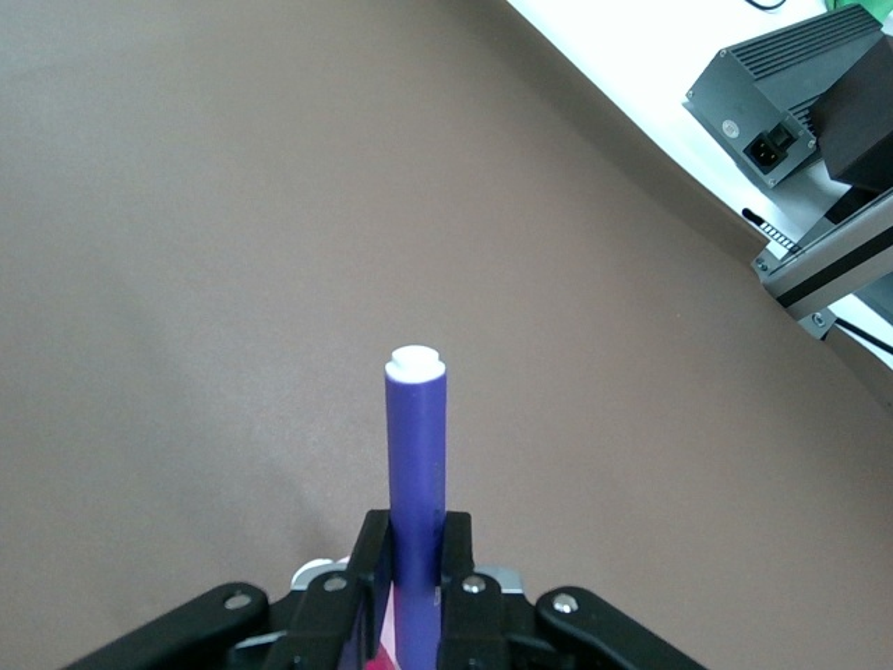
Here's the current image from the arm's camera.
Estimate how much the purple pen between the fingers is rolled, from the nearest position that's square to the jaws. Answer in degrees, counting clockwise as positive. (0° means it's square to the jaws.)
3
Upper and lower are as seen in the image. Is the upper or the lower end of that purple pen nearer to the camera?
Upper
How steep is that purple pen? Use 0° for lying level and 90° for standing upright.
40°
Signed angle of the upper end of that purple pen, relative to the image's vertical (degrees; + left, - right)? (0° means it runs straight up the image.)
0
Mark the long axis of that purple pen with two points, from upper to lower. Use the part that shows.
[417, 345] and [415, 669]
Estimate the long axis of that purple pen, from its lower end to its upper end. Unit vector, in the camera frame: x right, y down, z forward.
[0.02, -0.96, -0.26]
